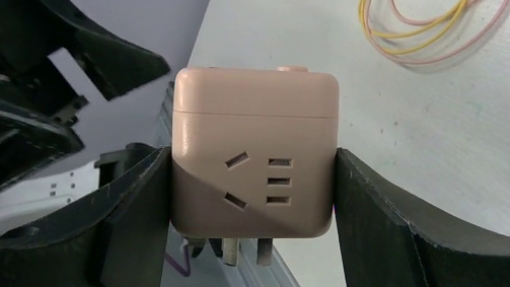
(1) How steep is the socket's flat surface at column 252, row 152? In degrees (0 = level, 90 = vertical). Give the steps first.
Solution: Normal (right, down, forward): x=0.07, y=0.11, z=-0.99
Up: x=-0.84, y=-0.13, z=-0.53
Result: 63°
